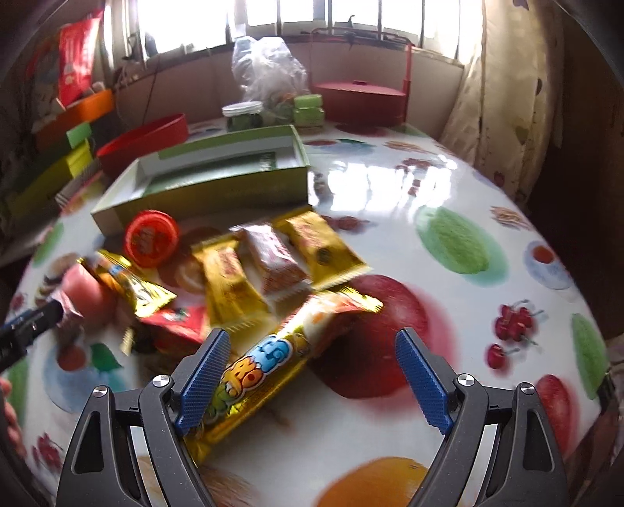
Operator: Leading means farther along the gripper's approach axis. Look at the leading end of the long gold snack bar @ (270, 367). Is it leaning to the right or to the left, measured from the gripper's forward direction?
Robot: right
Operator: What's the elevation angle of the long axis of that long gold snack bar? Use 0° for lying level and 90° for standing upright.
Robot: 3°
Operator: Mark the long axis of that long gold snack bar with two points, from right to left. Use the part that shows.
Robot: (355, 278) and (182, 449)
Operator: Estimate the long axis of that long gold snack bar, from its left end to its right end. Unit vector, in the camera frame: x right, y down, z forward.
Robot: (0.65, -0.59, 0.48)
